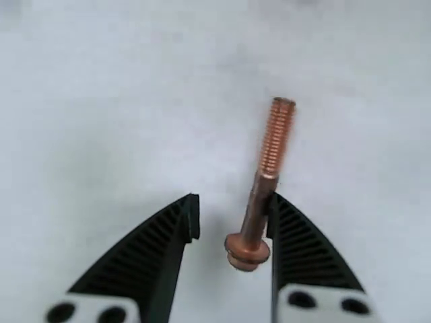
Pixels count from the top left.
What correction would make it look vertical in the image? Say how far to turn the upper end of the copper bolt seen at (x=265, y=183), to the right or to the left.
turn it 14° to the left
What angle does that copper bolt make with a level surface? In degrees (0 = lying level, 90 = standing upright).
11°
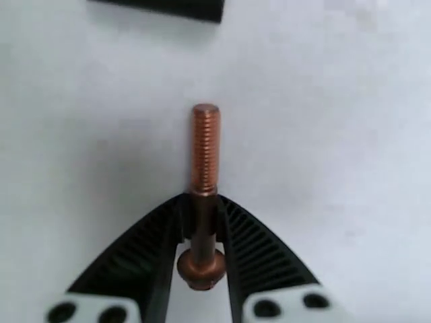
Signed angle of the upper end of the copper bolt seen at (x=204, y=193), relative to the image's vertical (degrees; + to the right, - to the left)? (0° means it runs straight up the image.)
2
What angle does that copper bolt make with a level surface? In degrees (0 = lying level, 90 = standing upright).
7°
